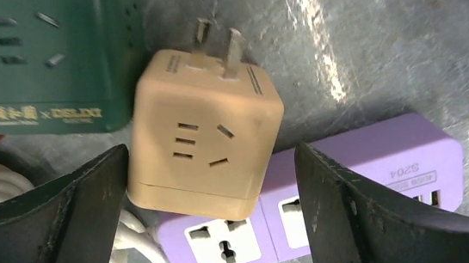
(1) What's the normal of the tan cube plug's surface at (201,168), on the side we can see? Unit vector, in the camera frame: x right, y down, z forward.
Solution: (0.05, 0.43, -0.90)
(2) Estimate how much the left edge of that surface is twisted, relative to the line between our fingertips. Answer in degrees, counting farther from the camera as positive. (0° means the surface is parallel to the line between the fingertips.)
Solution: 0
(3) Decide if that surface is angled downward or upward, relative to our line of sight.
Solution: Down
